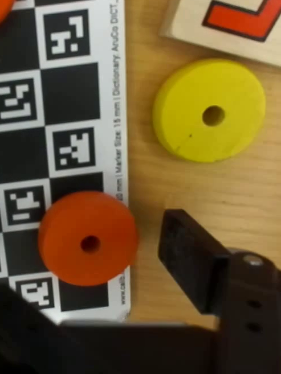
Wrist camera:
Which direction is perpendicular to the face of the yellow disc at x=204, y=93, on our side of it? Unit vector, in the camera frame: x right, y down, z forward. [0.27, 0.35, -0.90]
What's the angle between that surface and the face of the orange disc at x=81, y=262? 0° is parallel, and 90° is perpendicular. 3 deg.
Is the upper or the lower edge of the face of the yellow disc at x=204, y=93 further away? The lower edge.
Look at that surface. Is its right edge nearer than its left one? No.
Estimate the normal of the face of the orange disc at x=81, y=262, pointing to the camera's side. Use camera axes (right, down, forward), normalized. [0.32, 0.34, -0.88]
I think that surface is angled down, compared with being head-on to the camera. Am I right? Yes.
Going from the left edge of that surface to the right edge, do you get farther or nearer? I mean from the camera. Farther.
